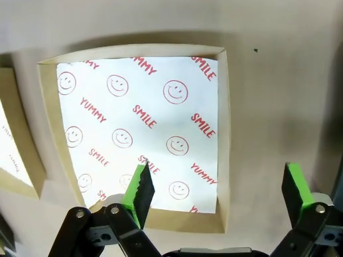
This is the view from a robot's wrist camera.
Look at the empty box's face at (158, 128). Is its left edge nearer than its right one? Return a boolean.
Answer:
false
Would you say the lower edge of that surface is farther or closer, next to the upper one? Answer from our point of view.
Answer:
farther
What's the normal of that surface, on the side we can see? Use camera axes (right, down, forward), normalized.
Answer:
(-0.23, 0.45, -0.86)
